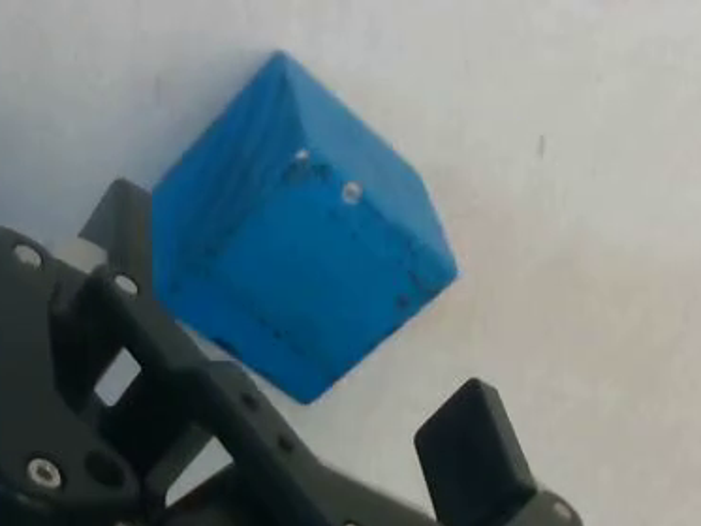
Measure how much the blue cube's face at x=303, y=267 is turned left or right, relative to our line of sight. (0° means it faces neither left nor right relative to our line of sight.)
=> Right by 8 deg.
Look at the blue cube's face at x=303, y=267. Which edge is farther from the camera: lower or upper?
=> The lower edge.
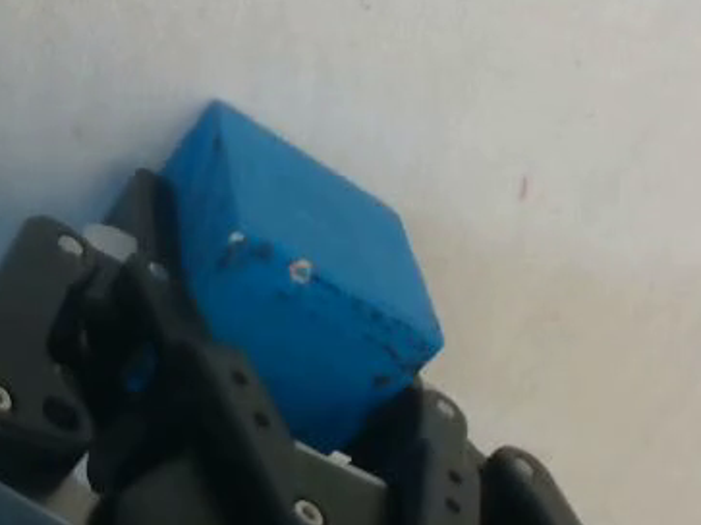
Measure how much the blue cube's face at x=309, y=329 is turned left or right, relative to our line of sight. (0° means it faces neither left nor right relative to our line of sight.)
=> Right by 12 deg.
